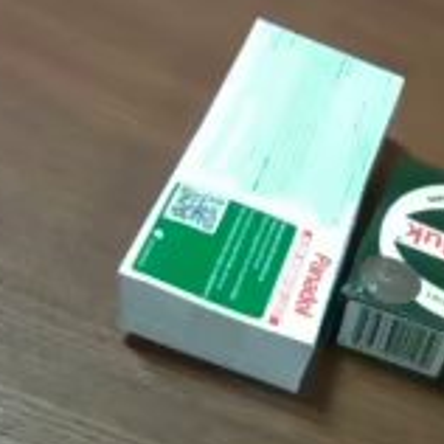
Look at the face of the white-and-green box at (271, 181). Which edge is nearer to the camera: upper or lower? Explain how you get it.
Normal (right, down, forward): (0.11, -0.70, -0.71)
Result: the lower edge

